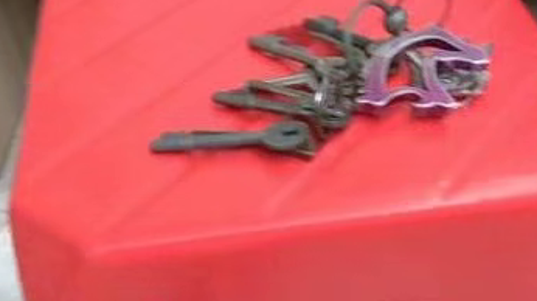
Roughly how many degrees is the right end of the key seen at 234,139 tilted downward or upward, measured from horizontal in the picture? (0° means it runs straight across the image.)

2 degrees upward

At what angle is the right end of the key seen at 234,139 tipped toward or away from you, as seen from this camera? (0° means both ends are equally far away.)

3 degrees toward me

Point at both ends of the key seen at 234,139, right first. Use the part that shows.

315,136 and 151,142

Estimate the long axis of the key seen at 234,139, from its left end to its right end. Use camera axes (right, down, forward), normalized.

(1.00, -0.04, -0.01)

